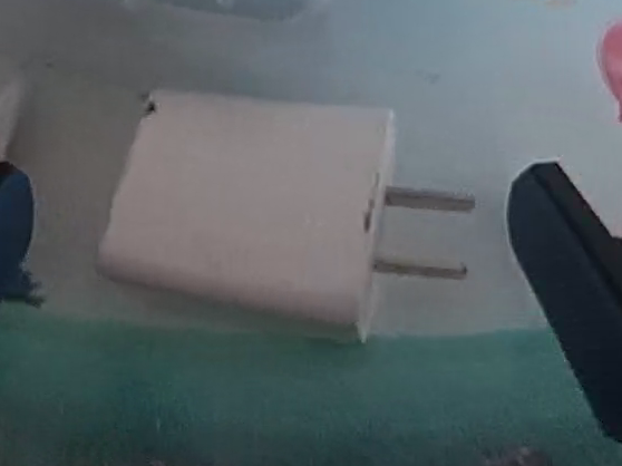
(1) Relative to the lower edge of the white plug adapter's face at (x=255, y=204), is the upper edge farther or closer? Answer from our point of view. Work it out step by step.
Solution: Normal (right, down, forward): (-0.17, -0.21, -0.96)
Result: Farther.
